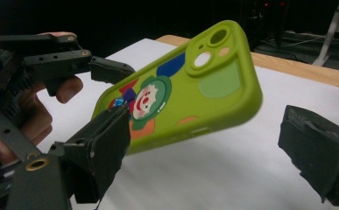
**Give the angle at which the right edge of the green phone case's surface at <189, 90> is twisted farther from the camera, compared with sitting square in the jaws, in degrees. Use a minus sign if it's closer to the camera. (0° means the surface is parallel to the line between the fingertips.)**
-37

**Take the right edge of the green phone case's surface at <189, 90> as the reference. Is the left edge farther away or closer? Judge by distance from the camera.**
Farther away.

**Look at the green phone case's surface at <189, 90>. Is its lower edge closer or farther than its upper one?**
Closer.

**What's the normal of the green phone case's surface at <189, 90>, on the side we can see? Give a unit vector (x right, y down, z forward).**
[-0.64, -0.47, -0.61]

